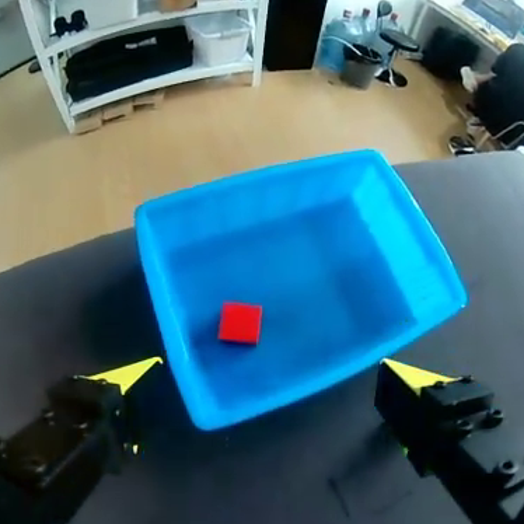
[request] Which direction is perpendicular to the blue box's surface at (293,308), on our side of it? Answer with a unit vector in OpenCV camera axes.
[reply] (0.07, -0.39, -0.92)
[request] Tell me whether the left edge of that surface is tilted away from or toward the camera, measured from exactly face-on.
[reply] Toward the camera
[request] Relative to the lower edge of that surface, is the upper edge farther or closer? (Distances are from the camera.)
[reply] Farther
